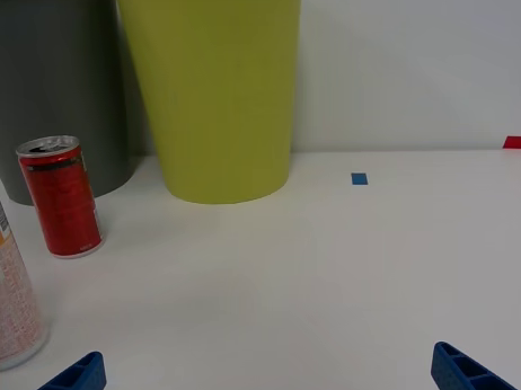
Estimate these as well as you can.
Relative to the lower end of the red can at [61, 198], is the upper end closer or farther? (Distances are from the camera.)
Closer
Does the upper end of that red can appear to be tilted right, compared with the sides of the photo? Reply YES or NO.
NO
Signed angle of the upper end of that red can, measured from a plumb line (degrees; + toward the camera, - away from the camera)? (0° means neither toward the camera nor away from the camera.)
0
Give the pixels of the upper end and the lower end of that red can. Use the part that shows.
[39, 138] and [82, 255]
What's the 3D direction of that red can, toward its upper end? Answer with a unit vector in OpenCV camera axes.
[-0.10, -0.89, -0.45]
